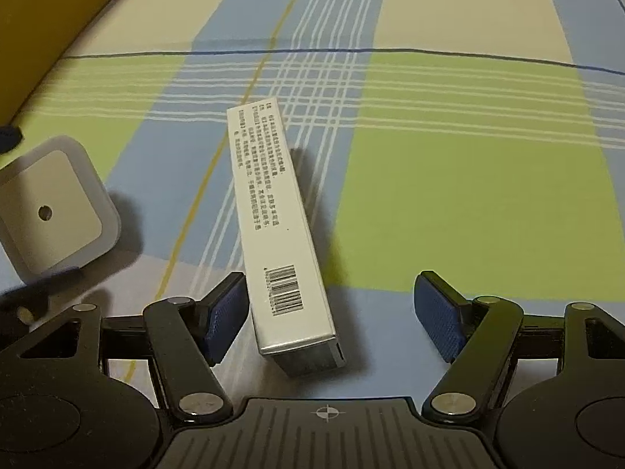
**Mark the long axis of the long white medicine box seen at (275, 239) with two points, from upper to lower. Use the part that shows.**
(249, 102) and (306, 376)

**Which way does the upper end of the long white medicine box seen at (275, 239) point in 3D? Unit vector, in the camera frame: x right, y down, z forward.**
[-0.22, -0.82, 0.53]

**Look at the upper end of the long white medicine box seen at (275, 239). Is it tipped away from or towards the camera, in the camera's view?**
away from the camera

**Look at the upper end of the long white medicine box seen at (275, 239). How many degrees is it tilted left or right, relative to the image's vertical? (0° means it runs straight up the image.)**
left by 12 deg

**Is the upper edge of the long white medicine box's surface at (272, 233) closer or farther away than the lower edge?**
farther away

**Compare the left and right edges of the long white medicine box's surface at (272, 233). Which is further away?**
the left edge

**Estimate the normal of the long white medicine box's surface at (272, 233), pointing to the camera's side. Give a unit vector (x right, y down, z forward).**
[-0.16, -0.51, -0.85]

